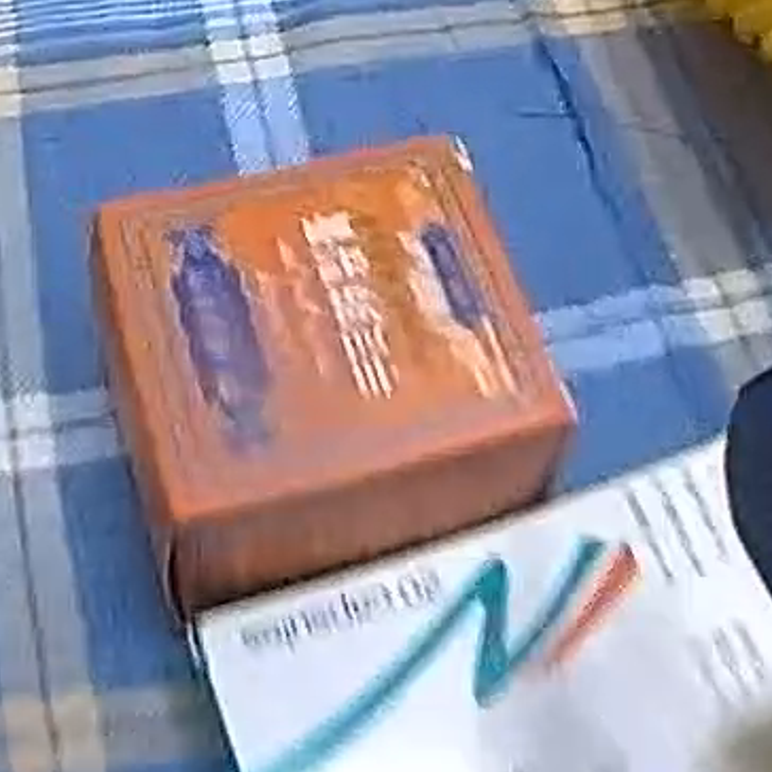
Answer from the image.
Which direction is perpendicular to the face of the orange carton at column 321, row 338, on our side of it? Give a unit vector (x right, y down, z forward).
(0.07, -0.44, -0.90)
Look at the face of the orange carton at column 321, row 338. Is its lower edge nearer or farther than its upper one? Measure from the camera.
Nearer
